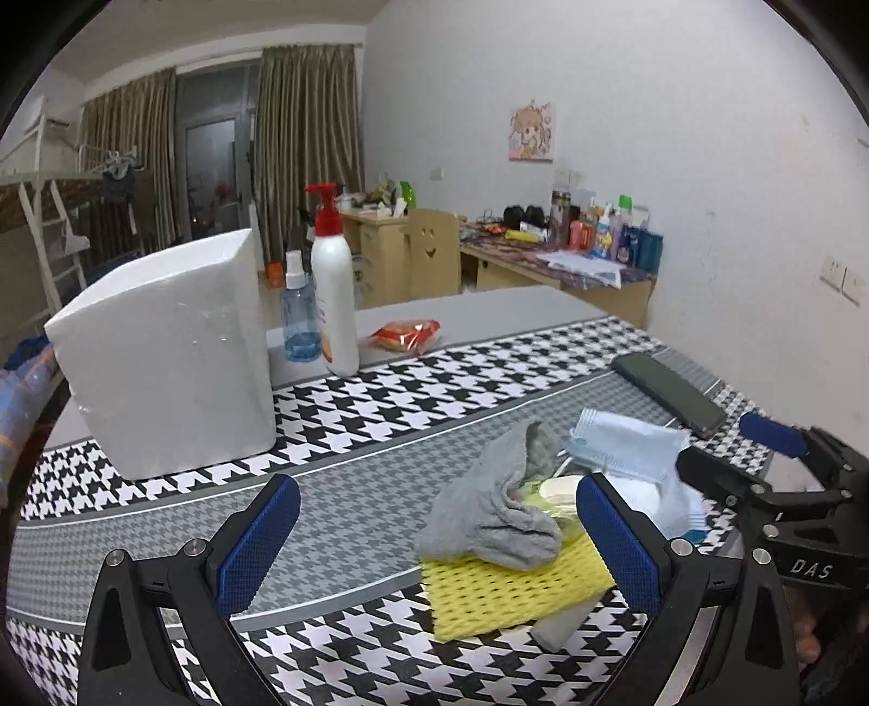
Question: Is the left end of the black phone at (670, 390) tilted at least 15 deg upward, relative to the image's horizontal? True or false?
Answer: True

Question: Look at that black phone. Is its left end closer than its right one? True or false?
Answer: False

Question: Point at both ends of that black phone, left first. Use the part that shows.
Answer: (617, 351) and (719, 430)

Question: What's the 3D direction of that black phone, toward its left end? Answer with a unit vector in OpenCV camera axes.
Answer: x=-0.38, y=-0.47, z=0.80

